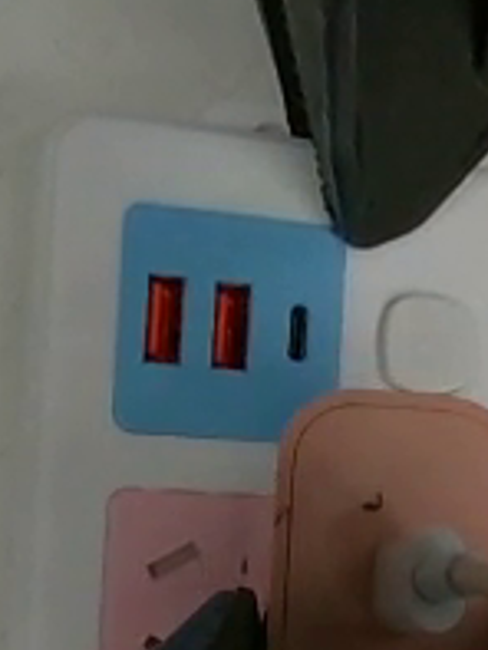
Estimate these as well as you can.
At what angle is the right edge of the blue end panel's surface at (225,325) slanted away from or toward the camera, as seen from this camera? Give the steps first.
Normal (right, down, forward): x=0.22, y=-0.14, z=-0.97
Result: 12° away
